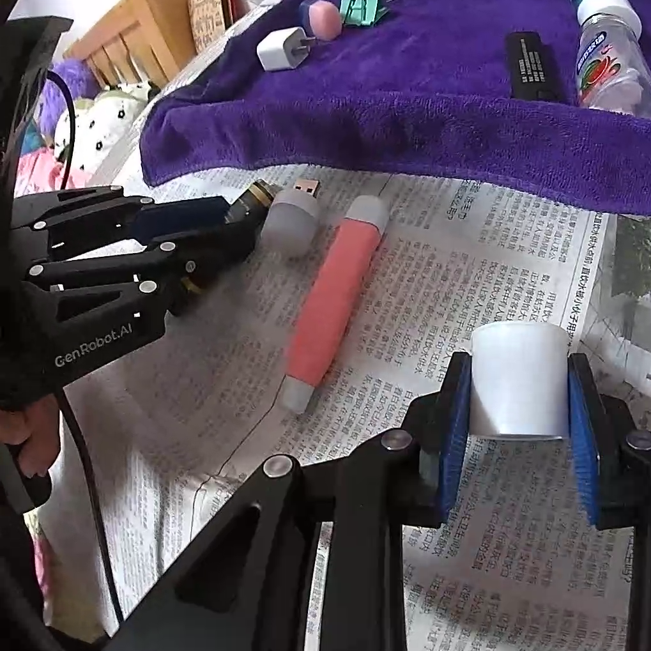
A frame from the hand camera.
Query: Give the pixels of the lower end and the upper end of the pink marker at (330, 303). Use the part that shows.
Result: (293, 412) and (376, 196)
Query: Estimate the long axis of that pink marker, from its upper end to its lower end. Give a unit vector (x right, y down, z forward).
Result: x=-0.36, y=0.92, z=-0.17
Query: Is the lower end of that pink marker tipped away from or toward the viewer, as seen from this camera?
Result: Toward the viewer.
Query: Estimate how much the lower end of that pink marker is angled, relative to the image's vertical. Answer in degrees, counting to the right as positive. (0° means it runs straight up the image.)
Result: -21
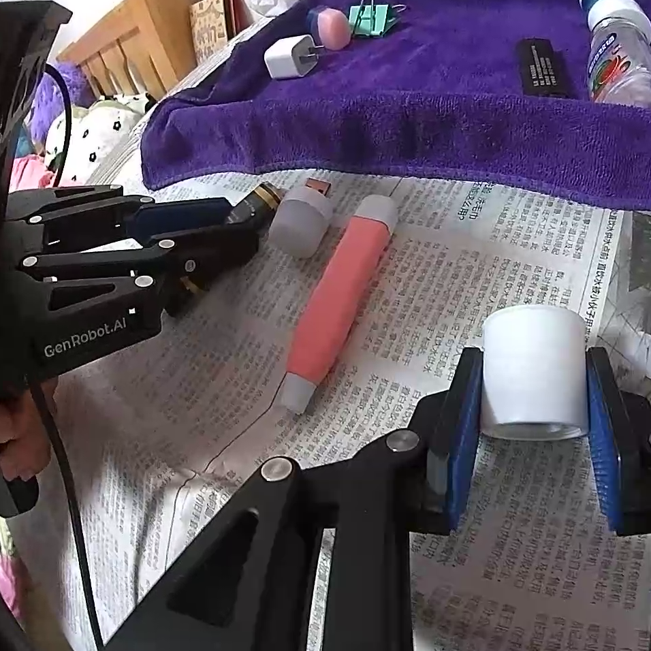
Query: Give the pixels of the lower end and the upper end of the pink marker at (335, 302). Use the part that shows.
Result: (291, 411) and (388, 197)
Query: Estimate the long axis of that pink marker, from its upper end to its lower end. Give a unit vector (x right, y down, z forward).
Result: x=-0.41, y=0.88, z=-0.25
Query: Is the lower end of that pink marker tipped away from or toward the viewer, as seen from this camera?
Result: Toward the viewer.
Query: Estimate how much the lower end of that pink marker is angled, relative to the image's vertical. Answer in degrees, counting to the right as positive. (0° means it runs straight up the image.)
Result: -24
